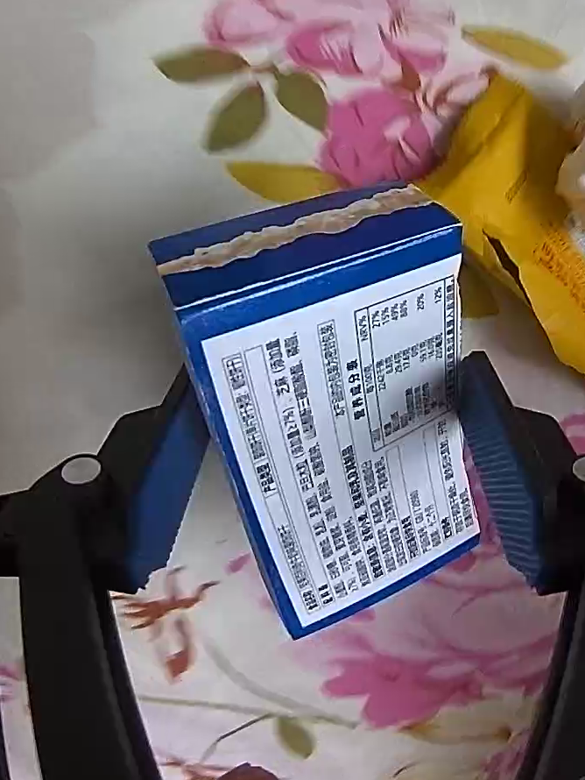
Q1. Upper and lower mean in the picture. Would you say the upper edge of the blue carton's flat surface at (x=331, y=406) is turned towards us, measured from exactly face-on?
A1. Yes

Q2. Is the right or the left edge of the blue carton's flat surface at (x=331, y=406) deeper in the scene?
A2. Right

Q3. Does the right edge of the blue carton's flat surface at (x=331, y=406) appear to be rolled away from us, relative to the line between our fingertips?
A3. Yes

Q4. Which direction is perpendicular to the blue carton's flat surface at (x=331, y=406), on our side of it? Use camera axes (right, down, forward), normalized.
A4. x=0.37, y=0.38, z=-0.85

